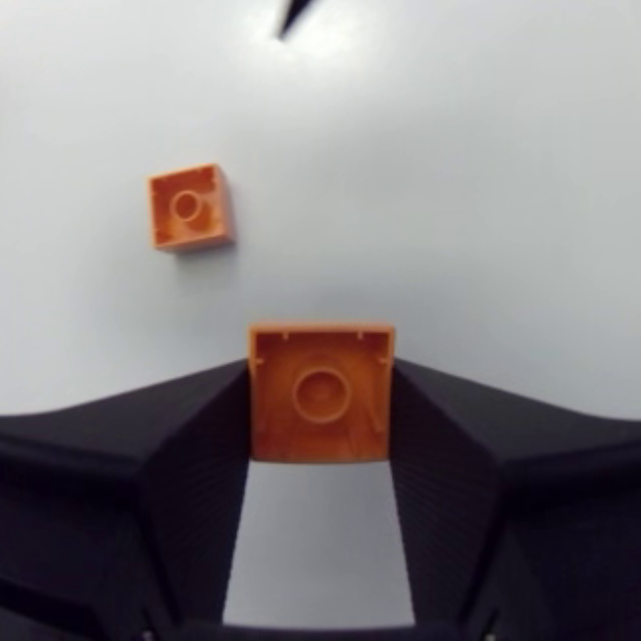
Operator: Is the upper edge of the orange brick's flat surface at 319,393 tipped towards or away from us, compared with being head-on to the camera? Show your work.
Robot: Normal (right, down, forward): [0.02, 0.08, -1.00]
Result: Towards.
